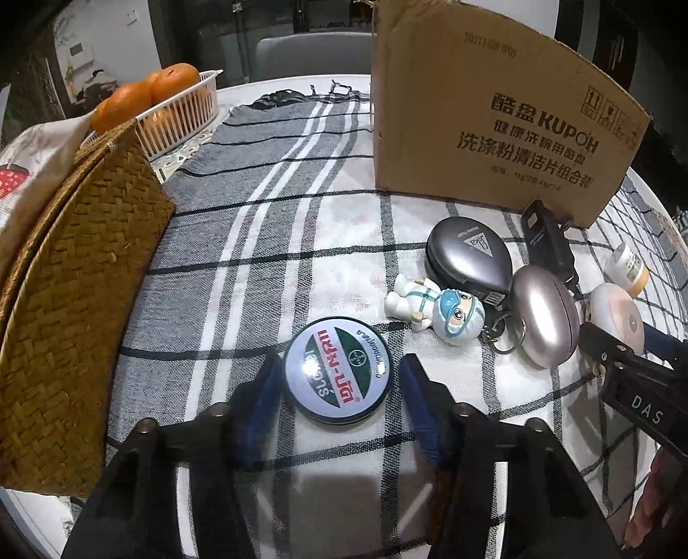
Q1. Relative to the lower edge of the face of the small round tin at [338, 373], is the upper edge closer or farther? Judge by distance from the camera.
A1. farther

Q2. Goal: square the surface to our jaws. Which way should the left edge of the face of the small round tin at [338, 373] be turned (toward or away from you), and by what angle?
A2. turn it toward me by 3 deg

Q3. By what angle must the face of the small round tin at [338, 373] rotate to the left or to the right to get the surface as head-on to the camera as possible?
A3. turn it right by 3 deg

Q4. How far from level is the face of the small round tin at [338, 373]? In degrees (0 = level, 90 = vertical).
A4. 2 deg

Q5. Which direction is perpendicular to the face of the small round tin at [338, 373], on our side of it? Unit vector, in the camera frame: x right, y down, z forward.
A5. x=-0.03, y=-0.53, z=-0.85

